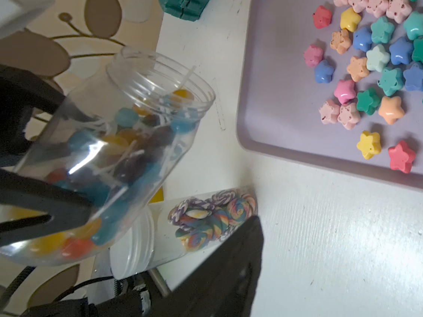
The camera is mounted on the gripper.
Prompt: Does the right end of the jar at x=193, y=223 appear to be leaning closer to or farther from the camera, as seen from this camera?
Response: farther from the camera

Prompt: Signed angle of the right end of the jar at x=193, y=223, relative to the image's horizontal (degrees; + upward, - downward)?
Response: 21

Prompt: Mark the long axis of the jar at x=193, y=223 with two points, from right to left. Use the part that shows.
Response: x=255, y=199 and x=109, y=256

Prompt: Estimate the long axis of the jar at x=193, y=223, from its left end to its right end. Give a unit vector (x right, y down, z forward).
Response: [0.90, -0.13, 0.43]

